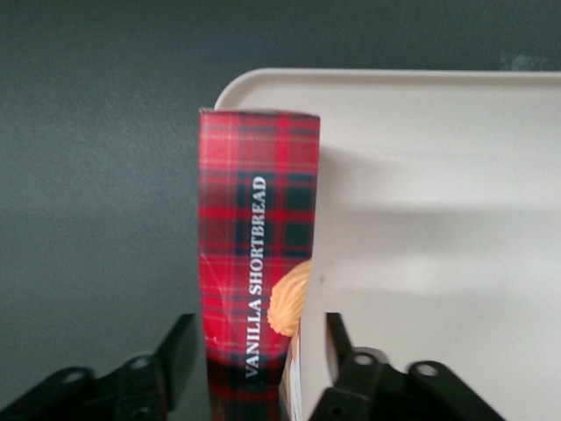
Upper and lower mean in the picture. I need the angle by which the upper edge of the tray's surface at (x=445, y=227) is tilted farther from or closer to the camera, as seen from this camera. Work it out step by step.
Normal (right, down, forward): x=0.02, y=0.07, z=-1.00
Result: 8° closer
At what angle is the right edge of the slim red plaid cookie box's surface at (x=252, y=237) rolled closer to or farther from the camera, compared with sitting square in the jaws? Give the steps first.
Normal (right, down, forward): x=0.02, y=0.06, z=-1.00
Line between the fingertips: x=1.00, y=-0.01, z=0.00
Result: 1° farther
